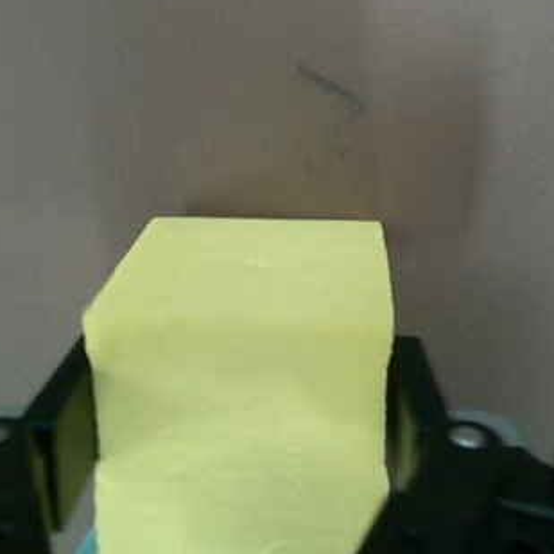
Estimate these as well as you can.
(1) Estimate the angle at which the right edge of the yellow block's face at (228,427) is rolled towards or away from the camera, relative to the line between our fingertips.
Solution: 5 deg towards the camera
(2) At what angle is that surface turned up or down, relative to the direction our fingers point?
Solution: 5 deg down
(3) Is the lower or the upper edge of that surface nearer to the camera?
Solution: the upper edge
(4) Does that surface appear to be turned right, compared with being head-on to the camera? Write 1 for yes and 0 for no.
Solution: 0
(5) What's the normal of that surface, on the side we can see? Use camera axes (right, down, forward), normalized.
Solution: (-0.11, 0.38, -0.92)
